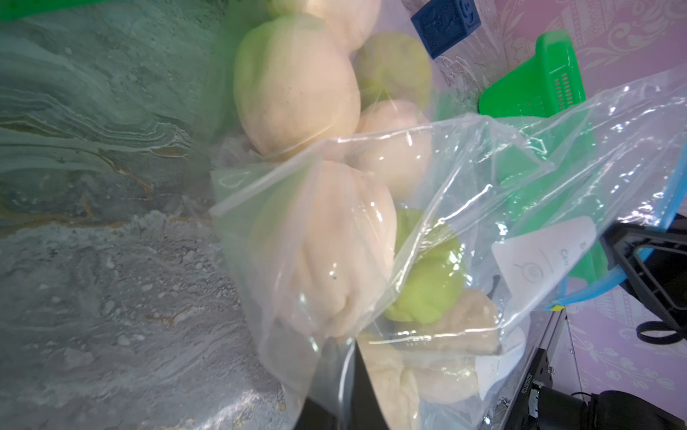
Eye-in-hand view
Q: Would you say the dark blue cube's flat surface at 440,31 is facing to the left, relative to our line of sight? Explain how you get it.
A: Normal (right, down, forward): (-0.57, 0.64, -0.51)
Result: Yes
